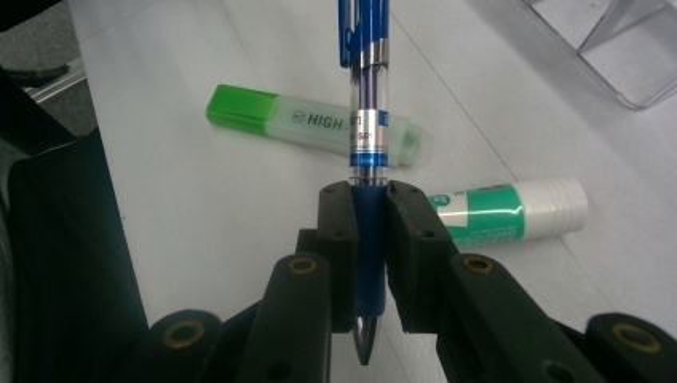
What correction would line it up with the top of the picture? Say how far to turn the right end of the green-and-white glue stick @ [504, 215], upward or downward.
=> turn it downward by 9 degrees
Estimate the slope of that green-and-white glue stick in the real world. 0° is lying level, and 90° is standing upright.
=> 1 degree
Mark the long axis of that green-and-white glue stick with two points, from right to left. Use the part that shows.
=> [587, 201] and [434, 226]
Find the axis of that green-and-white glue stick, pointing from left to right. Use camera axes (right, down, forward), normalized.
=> (0.98, -0.17, -0.08)
